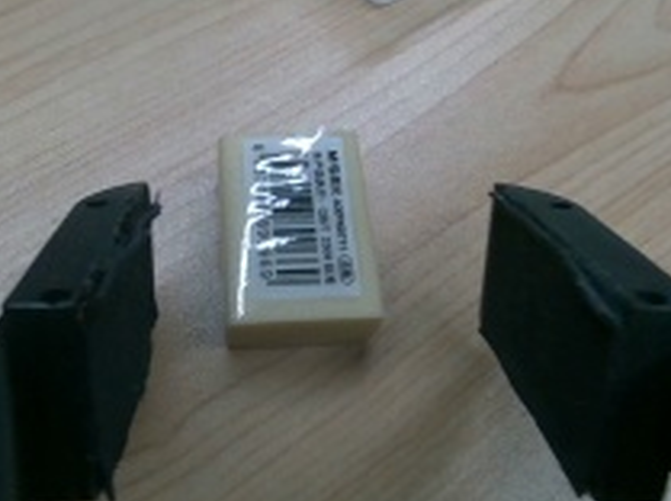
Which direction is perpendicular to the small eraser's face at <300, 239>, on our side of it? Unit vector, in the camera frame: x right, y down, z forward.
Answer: (0.13, -0.37, -0.92)
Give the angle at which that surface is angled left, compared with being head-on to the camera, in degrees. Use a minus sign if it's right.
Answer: -6
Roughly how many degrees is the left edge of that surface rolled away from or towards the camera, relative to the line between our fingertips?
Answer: 2 degrees towards
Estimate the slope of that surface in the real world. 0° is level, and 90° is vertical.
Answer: 2 degrees
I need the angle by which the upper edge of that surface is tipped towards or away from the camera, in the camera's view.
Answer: 23 degrees away
